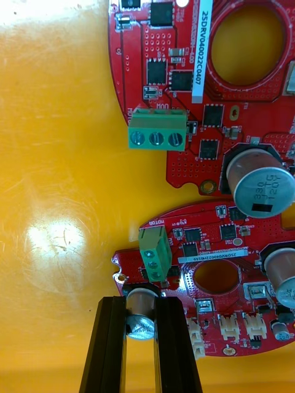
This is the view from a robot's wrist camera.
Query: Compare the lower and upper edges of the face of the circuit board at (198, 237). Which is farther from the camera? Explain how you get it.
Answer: Normal (right, down, forward): x=-0.09, y=0.43, z=-0.90
Result: The lower edge.
